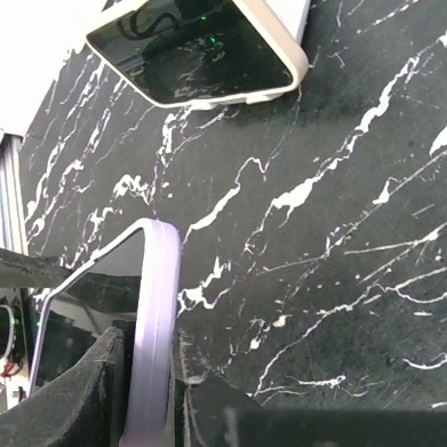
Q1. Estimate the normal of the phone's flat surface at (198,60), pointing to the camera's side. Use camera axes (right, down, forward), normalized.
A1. [-0.47, 0.85, -0.23]

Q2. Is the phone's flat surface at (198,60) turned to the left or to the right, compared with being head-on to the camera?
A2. to the left

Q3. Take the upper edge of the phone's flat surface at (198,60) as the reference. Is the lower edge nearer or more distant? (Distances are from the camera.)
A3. more distant

